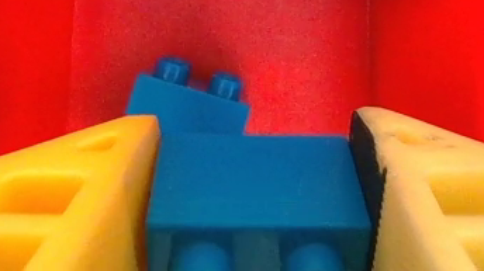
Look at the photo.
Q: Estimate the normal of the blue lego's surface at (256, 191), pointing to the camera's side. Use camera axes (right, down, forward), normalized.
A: [0.05, -0.80, -0.60]
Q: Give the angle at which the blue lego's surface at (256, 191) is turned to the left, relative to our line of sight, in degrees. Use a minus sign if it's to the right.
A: -6
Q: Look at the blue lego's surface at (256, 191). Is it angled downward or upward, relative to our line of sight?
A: Up.
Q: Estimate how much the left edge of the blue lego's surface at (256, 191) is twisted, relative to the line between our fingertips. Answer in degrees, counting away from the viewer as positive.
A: -5
